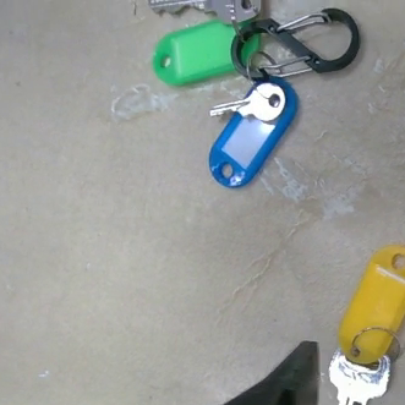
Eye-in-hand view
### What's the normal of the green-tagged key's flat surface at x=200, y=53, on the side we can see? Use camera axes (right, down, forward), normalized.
(-0.54, -0.12, -0.83)

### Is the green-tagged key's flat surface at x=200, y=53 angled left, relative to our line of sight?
Yes.

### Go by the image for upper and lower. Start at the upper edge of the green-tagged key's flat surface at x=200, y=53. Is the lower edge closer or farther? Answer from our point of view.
Closer.

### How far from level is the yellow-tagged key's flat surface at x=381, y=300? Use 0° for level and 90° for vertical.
8 deg.

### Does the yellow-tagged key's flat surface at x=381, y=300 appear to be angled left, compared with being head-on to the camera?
Yes.

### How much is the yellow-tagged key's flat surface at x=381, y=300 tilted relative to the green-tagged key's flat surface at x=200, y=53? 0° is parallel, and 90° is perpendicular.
6 deg.

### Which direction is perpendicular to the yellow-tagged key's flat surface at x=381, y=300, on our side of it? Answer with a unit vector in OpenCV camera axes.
(-0.56, -0.22, -0.80)

